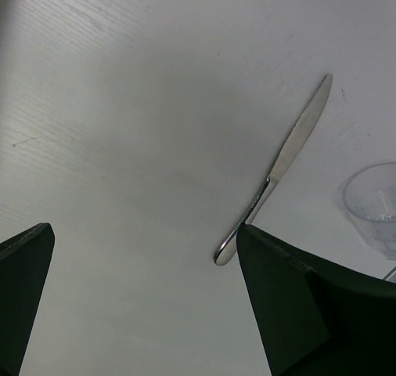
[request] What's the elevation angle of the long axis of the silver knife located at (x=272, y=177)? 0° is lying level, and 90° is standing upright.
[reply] 0°
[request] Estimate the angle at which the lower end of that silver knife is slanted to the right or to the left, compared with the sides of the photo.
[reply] 33° left
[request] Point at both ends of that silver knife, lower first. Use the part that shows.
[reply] (x=216, y=264) and (x=336, y=76)
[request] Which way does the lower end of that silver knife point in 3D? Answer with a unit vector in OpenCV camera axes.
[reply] x=-0.47, y=0.85, z=0.25
